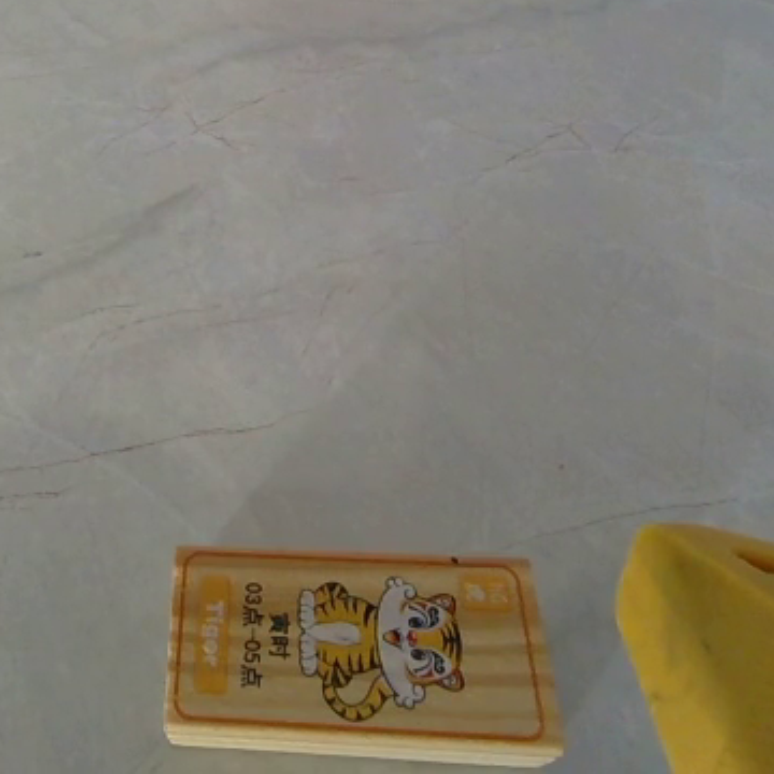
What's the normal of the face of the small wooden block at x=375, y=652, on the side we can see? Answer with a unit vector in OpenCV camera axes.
[0.12, -0.49, -0.86]
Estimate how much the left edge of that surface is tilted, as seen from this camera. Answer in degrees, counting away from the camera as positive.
-7
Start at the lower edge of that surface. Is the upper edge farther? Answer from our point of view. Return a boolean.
True
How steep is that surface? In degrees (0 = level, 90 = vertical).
1 deg
